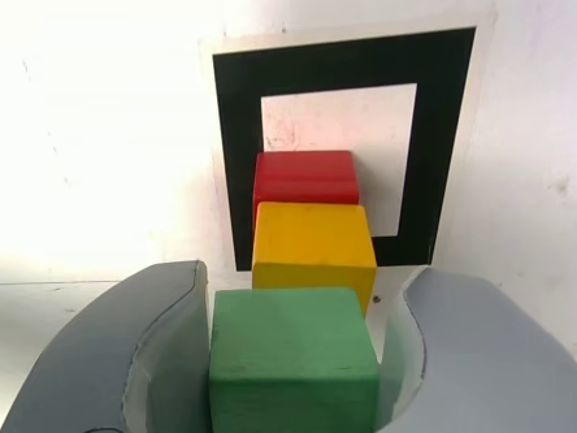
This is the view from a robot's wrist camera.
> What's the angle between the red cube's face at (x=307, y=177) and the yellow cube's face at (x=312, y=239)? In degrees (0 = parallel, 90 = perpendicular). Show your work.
Normal (right, down, forward): x=0.02, y=-0.86, z=-0.51
Other normal: x=0.05, y=-0.86, z=-0.51
Result: 2 degrees
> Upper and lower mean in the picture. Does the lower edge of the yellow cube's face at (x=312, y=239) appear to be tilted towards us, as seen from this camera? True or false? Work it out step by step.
Normal (right, down, forward): x=0.05, y=-0.86, z=-0.51
Result: True
